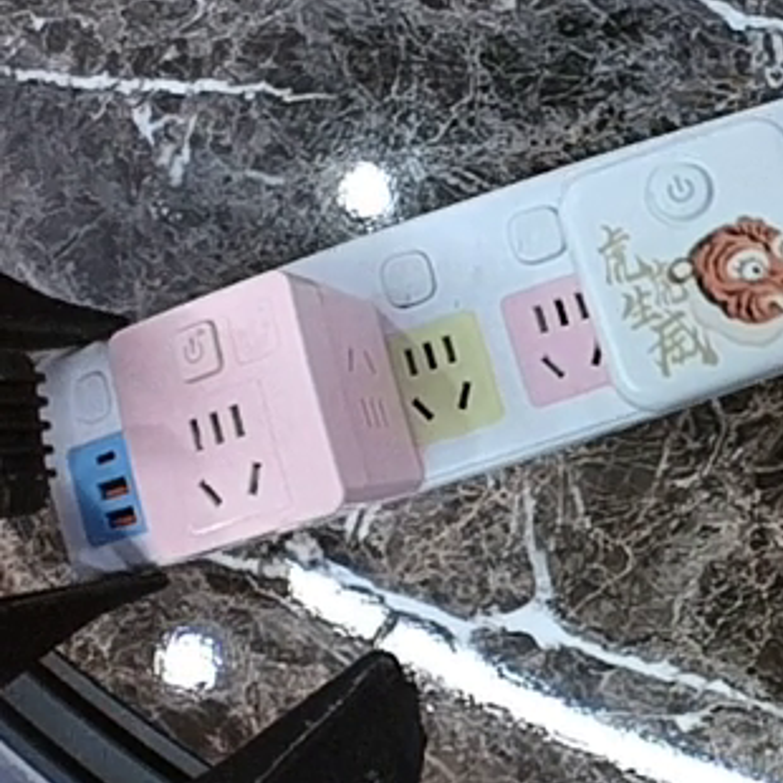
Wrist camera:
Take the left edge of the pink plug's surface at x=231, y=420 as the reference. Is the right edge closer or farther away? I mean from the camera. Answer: closer
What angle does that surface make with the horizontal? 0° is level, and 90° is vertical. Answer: 1°
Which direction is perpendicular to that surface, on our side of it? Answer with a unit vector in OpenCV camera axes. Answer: [-0.36, -0.06, -0.93]
